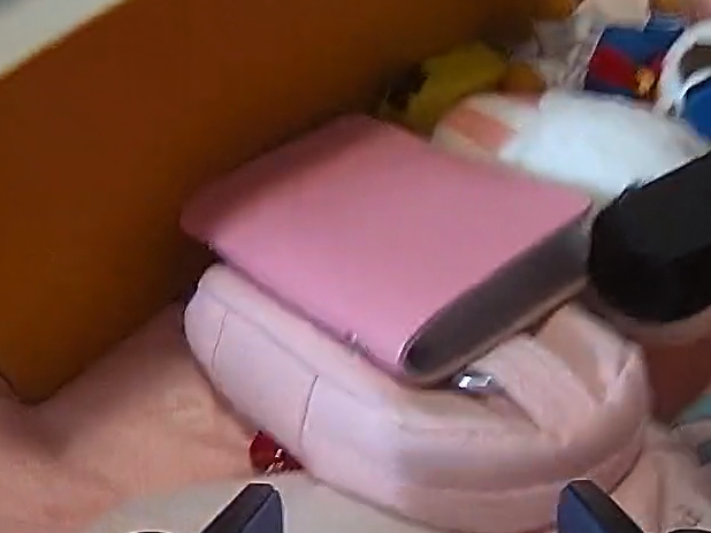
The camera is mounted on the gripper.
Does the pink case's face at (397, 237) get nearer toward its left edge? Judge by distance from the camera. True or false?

False.

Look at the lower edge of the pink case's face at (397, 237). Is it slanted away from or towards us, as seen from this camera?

Towards.

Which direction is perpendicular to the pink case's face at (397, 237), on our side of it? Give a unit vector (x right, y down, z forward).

[-0.18, -0.76, -0.62]

